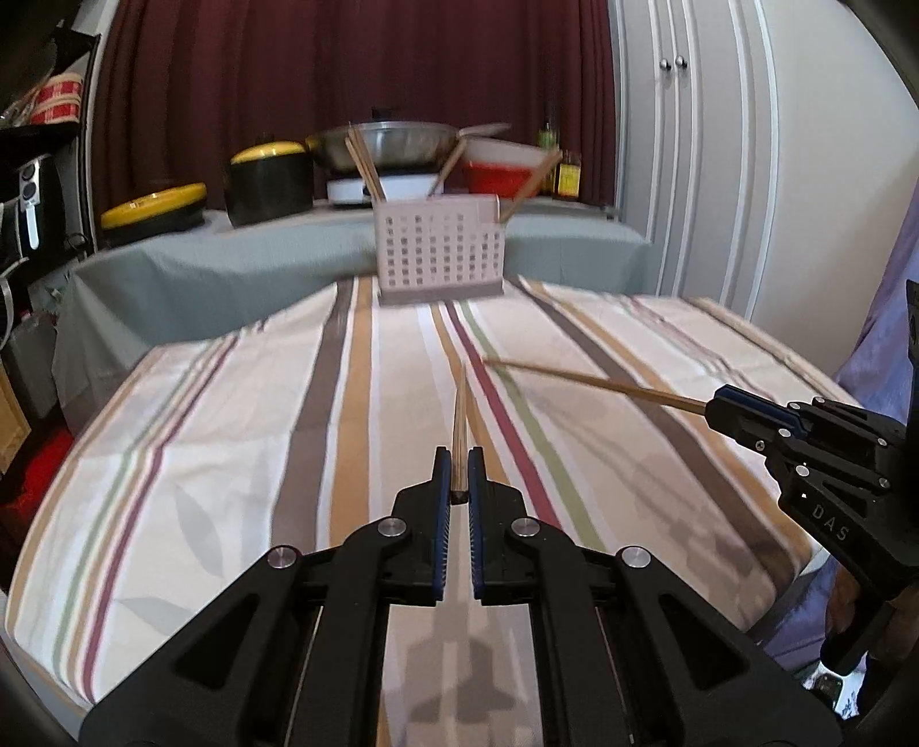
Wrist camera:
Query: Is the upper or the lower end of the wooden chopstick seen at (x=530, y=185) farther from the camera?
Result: The lower end.
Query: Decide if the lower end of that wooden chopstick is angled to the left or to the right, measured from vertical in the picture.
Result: To the left.
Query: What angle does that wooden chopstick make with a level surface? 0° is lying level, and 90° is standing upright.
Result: 56°.
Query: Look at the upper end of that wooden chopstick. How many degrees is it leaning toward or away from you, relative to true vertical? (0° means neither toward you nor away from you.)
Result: 9° toward me.
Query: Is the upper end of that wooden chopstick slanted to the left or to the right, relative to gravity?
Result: To the right.
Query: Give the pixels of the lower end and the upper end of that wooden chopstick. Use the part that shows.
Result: (x=500, y=223) and (x=560, y=149)
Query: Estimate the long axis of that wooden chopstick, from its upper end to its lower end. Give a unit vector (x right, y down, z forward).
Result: [-0.52, 0.57, 0.63]
